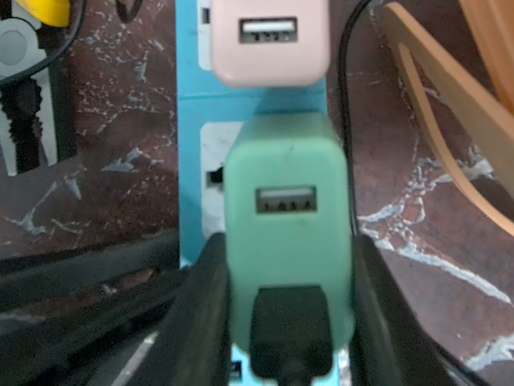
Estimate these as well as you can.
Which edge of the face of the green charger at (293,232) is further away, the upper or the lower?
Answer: the lower edge
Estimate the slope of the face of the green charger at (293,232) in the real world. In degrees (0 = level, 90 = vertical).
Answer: 1 degree
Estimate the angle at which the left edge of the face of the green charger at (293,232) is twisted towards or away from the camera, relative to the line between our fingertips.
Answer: away from the camera by 3 degrees
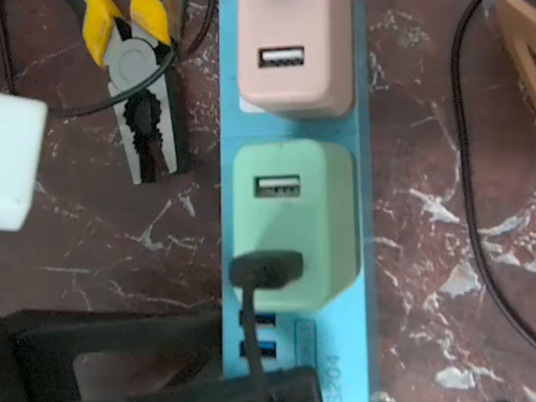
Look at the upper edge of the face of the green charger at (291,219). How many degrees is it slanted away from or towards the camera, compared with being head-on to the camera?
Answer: towards the camera by 7 degrees
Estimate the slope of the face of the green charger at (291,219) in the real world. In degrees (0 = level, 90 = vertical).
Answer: 3 degrees
